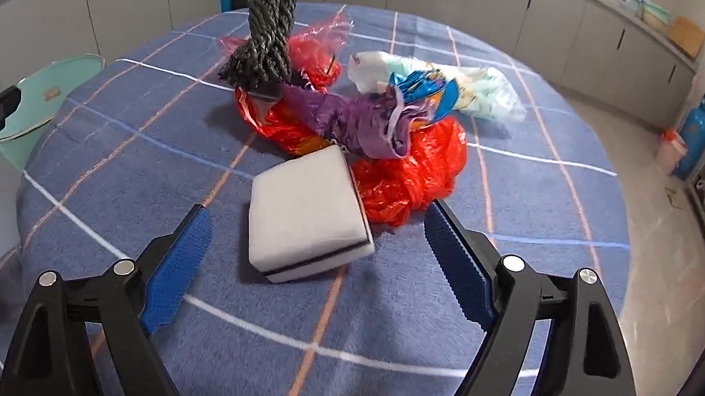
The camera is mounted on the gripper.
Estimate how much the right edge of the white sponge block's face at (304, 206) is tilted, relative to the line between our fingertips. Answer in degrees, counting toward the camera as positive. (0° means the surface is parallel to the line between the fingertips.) 20
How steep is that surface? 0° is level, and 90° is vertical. 24 degrees
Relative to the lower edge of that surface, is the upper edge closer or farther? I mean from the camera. farther
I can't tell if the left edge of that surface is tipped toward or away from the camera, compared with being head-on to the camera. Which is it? away
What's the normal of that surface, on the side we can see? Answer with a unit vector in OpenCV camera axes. x=-0.24, y=-0.54, z=-0.81
